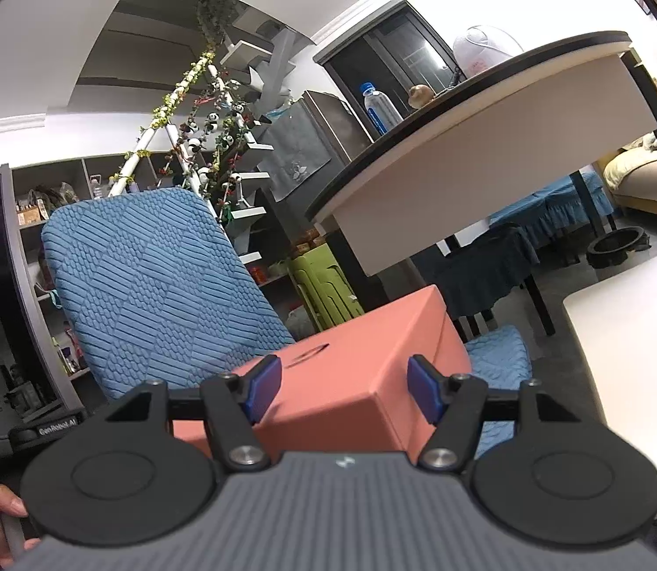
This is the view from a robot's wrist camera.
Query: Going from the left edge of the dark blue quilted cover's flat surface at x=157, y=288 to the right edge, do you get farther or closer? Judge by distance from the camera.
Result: farther
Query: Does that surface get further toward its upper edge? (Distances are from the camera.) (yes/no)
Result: yes
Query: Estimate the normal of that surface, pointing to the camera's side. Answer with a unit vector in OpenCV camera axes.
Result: (0.68, -0.49, -0.55)
